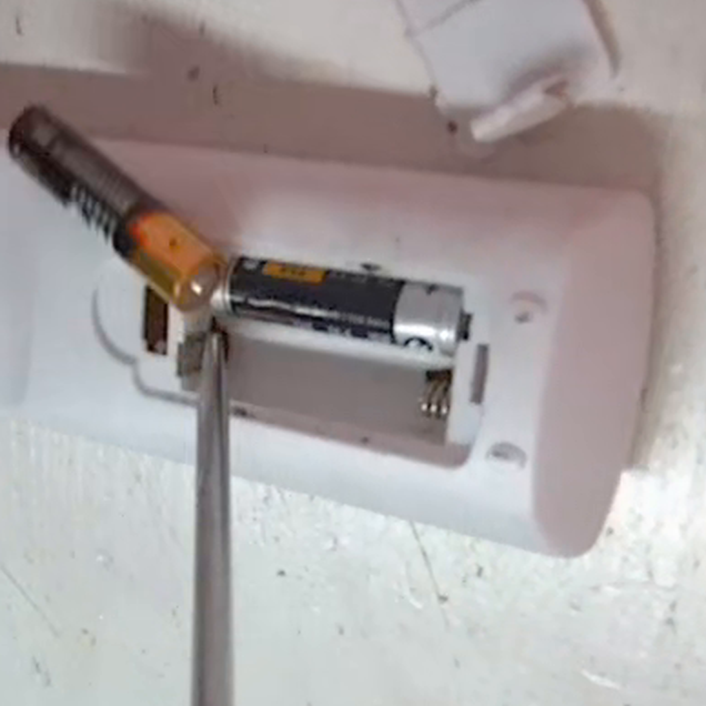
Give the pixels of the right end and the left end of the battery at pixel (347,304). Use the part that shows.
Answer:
(468,326) and (227,283)
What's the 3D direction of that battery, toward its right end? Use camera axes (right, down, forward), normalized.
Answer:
[0.90, 0.17, -0.40]
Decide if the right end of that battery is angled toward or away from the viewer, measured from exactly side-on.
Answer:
Toward.
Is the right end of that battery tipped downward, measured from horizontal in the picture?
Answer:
Yep.
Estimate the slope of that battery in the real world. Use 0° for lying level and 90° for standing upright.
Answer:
1 degree.
